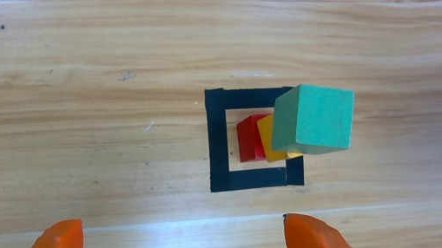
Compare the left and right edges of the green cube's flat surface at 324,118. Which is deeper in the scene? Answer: The right edge
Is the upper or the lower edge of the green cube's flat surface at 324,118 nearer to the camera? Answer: The lower edge
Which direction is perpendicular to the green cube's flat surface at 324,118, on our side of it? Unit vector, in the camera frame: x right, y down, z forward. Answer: (0.27, -0.19, -0.94)
